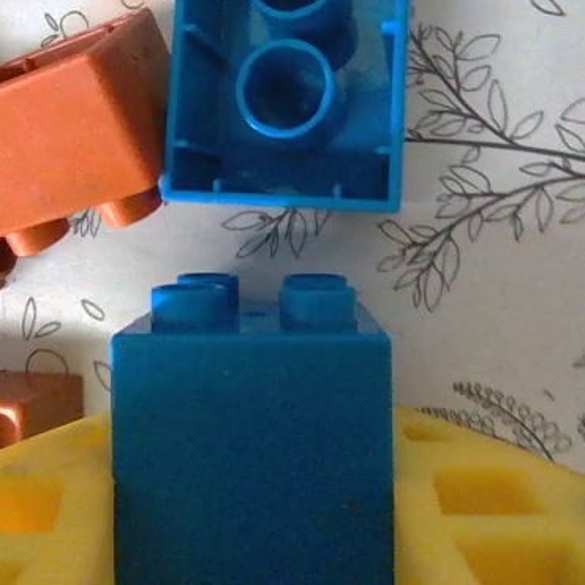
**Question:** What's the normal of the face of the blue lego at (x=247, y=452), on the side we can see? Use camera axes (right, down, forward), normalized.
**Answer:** [-0.03, 0.16, -0.99]

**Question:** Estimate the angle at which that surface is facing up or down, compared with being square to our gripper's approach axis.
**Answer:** up by 24 degrees

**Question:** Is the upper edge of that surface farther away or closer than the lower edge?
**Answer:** closer

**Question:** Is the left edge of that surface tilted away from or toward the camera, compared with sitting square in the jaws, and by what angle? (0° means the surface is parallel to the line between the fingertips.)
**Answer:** away from the camera by 6 degrees

